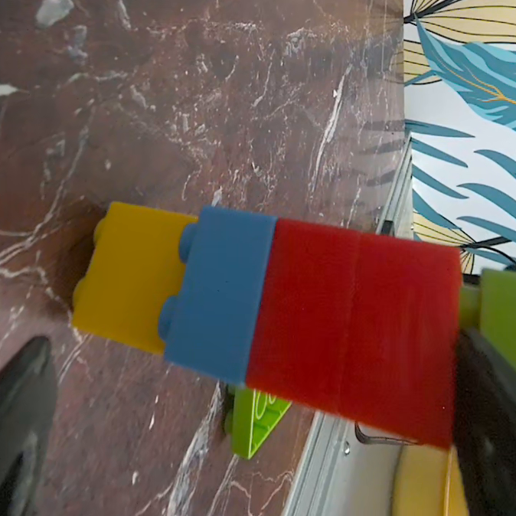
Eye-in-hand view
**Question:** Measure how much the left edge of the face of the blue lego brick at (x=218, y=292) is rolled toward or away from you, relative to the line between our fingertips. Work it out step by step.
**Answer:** Normal (right, down, forward): [-0.37, -0.19, -0.91]
Line between the fingertips: [1.00, -0.01, 0.01]
Result: Away from me by 23°

